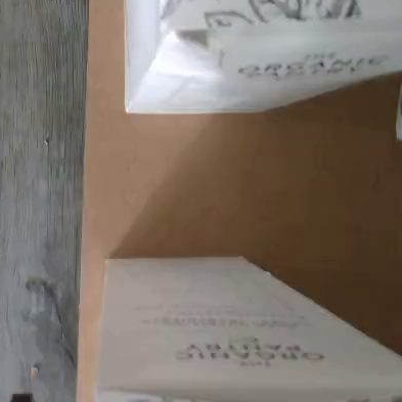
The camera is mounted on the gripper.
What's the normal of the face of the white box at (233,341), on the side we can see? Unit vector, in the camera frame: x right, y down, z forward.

[-0.03, -1.00, -0.04]

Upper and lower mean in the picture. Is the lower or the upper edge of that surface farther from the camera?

the upper edge

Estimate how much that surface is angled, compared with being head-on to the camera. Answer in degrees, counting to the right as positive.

-1

